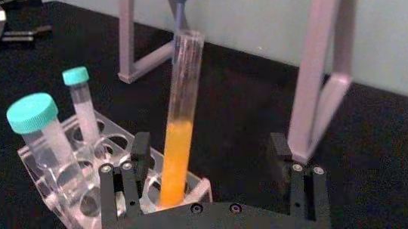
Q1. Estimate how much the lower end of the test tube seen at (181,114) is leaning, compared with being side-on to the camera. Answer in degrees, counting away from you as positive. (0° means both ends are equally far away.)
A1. 30

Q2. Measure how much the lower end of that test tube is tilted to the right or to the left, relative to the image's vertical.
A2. 7 degrees left

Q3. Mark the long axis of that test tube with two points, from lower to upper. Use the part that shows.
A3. (169,208) and (191,30)

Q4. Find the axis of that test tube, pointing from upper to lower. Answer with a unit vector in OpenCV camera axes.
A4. (-0.13, 0.88, 0.46)

